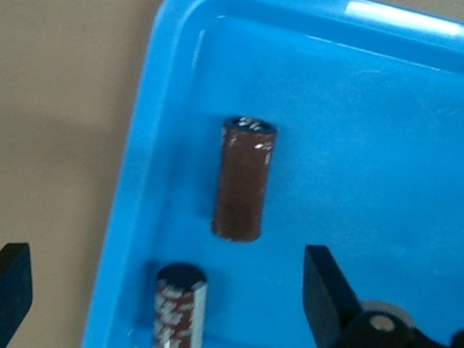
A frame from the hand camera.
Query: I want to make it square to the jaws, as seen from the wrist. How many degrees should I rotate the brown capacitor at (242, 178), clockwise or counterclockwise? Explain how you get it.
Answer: Ends: lower (233, 241); upper (251, 117)
Axis, upper to lower (right, down, forward): [-0.14, 0.94, 0.31]
Fingers: [-0.07, -0.25, 0.96]
Result: turn it 8° counterclockwise
